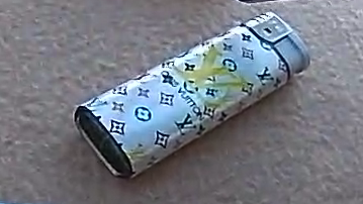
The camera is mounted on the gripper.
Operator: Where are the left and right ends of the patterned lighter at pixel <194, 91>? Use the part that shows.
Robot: <90, 150> and <298, 33>
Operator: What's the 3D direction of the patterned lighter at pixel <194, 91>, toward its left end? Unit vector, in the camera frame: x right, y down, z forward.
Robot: (-0.69, 0.39, -0.61)
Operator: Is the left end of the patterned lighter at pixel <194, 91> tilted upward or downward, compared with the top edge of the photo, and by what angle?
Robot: Downward by 29°
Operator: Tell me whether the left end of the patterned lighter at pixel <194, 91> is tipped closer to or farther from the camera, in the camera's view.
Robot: Closer to the camera
